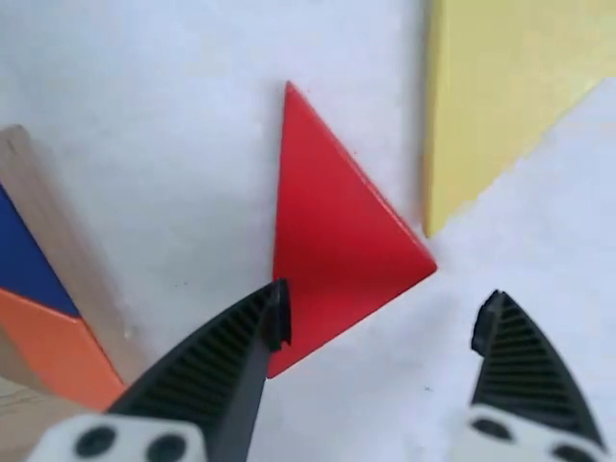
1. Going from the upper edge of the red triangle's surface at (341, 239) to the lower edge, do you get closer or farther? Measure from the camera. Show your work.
Normal (right, down, forward): x=-0.10, y=0.43, z=-0.90
Result: Farther.
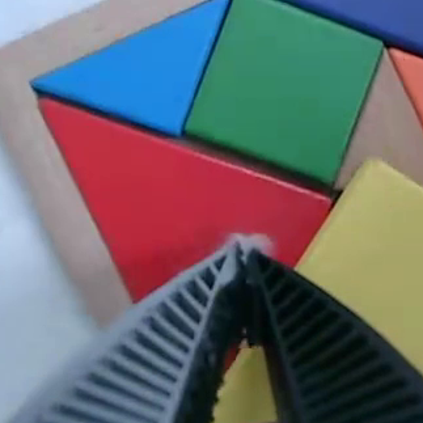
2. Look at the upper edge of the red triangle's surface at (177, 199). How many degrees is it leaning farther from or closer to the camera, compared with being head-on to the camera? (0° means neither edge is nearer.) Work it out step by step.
Normal (right, down, forward): x=-0.09, y=0.12, z=-0.99
Result: Closer by 6°.
